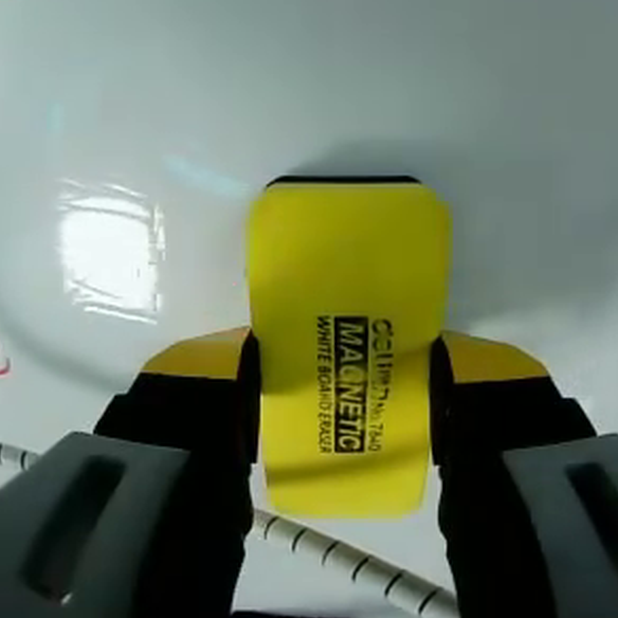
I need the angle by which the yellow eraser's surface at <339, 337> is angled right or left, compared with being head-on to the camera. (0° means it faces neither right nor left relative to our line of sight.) Left by 2 degrees
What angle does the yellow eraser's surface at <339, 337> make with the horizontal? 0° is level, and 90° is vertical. 6 degrees
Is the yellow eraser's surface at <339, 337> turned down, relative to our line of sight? Yes
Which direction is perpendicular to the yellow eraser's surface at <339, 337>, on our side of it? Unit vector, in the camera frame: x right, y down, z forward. [-0.10, 0.31, -0.95]
